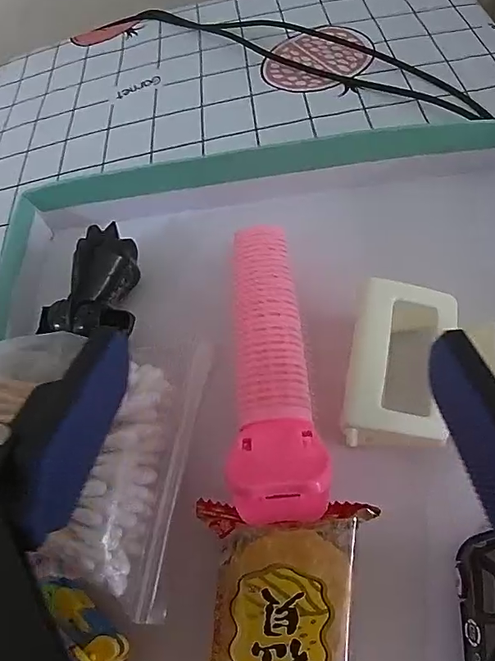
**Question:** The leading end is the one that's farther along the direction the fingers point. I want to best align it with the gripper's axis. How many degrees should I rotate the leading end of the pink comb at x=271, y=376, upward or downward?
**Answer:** turn it down by 23°

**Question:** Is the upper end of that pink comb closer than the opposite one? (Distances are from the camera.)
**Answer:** no

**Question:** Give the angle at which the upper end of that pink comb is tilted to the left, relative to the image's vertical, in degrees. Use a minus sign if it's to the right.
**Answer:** 5

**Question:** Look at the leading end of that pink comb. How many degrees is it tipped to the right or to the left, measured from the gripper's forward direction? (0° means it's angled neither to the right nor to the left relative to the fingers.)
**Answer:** left by 4°

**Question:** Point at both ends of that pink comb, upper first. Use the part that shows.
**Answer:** x=260, y=226 and x=283, y=524

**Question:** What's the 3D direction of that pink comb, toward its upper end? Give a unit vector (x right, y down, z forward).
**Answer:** (-0.03, -0.79, 0.61)

